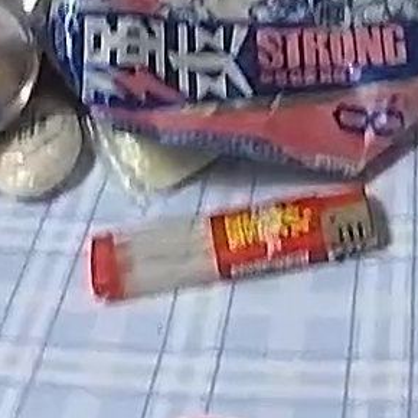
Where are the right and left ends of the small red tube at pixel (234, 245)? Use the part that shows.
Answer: (385, 217) and (83, 271)
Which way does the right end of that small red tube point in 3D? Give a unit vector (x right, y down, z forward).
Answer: (0.98, -0.18, -0.13)
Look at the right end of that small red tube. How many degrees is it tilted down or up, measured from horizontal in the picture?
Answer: 10° up.
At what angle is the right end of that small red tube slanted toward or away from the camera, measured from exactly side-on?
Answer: 6° toward the camera.
